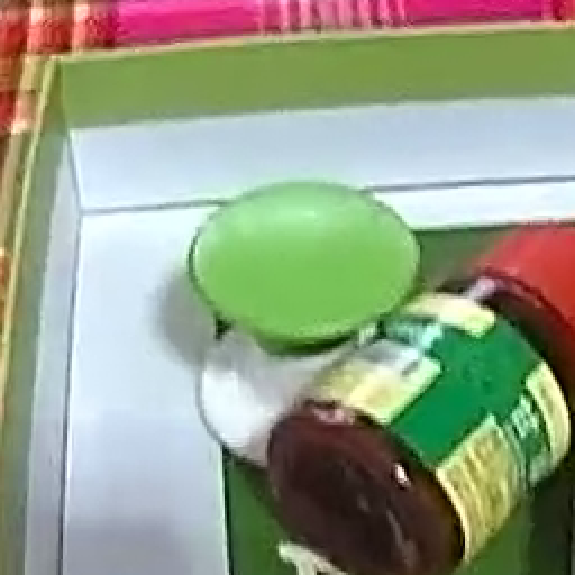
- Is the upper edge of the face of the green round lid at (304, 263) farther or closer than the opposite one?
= Farther.
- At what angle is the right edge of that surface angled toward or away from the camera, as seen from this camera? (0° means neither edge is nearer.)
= 0 deg.
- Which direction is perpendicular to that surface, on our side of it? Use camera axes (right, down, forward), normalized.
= [-0.01, -0.69, -0.72]
